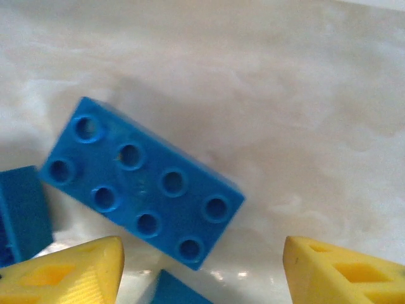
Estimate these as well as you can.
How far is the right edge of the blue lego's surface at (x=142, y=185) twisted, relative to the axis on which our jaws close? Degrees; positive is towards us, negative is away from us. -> -1
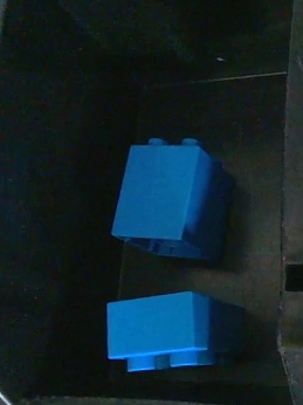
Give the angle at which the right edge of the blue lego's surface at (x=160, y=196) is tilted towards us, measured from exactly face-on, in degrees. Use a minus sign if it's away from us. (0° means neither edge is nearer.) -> 30
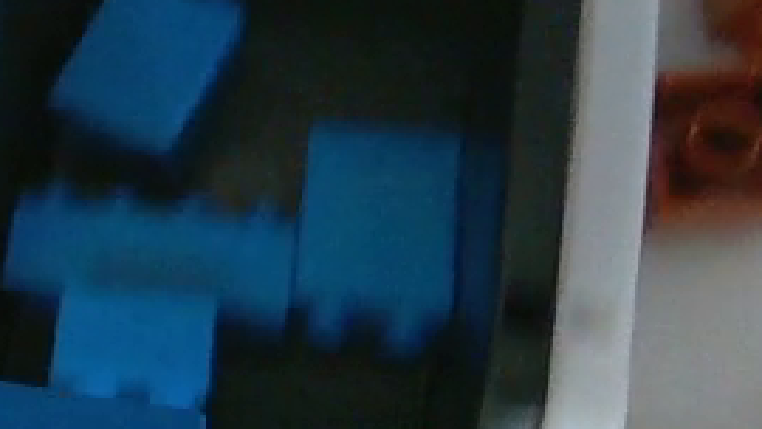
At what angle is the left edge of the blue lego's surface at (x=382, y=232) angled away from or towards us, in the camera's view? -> 4 degrees towards
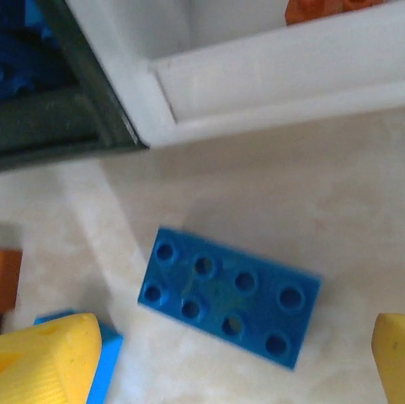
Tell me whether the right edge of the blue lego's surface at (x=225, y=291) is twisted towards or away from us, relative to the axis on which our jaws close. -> Towards
